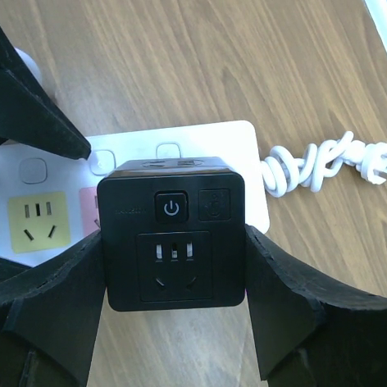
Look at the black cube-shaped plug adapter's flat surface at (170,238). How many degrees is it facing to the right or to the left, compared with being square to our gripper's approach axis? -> 3° right
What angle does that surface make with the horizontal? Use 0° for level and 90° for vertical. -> 19°
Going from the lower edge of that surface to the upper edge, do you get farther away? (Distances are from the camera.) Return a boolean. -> False
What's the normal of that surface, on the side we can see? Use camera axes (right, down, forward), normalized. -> x=0.05, y=0.24, z=-0.97
